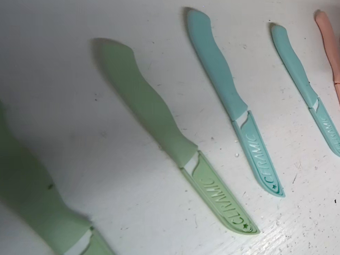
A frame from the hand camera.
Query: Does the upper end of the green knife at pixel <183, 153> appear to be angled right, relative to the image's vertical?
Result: No
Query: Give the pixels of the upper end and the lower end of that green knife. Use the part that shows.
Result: <93, 40> and <251, 239>
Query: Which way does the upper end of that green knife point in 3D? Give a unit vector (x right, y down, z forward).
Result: (-0.57, -0.82, 0.05)
